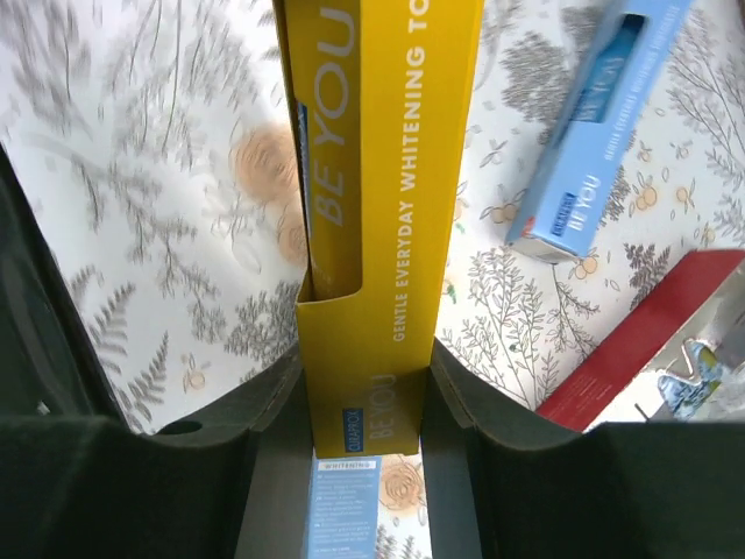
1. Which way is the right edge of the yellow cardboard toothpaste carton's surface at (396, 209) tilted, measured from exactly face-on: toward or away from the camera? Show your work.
Normal (right, down, forward): [0.14, 0.61, -0.78]
Result: Away from the camera.
